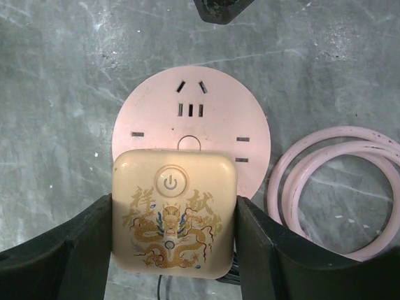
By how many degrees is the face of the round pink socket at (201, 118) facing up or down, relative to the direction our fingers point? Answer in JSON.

{"direction": "up", "degrees": 45}

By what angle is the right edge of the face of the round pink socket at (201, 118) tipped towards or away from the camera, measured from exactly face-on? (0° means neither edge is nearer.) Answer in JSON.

{"direction": "towards", "degrees": 3}

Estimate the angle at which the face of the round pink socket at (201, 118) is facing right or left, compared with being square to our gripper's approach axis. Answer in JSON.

{"direction": "left", "degrees": 7}

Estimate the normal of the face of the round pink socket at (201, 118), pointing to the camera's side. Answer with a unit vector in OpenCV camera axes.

x=-0.06, y=0.03, z=-1.00

